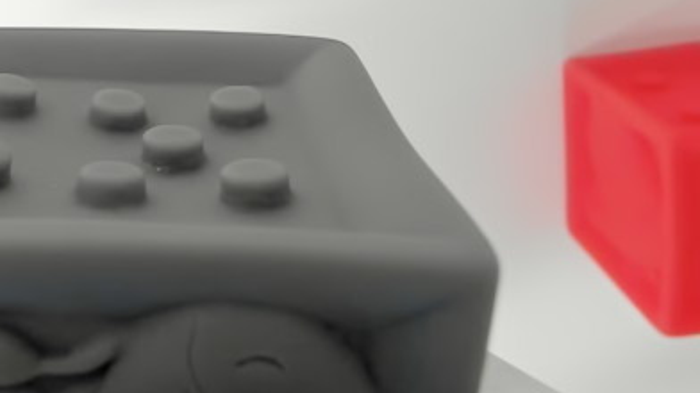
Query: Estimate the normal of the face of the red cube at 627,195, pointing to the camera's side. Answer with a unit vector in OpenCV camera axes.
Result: x=-0.96, y=0.22, z=-0.16
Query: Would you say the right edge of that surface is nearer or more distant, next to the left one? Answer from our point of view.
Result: nearer
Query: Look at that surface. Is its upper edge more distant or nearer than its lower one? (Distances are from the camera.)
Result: nearer
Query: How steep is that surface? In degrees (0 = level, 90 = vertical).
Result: 87 degrees
